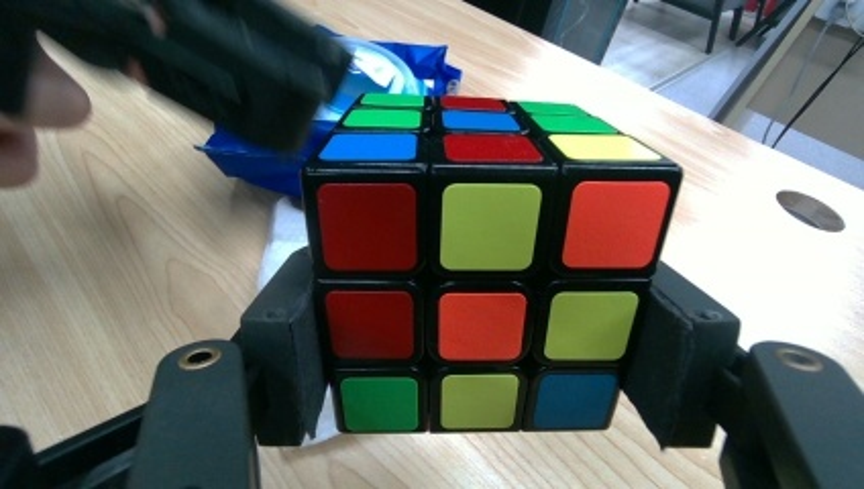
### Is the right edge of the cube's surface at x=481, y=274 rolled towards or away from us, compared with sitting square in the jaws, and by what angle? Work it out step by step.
Normal (right, down, forward): [0.02, 0.43, -0.90]
Line between the fingertips: [1.00, 0.01, 0.01]
Result: 1 degree away

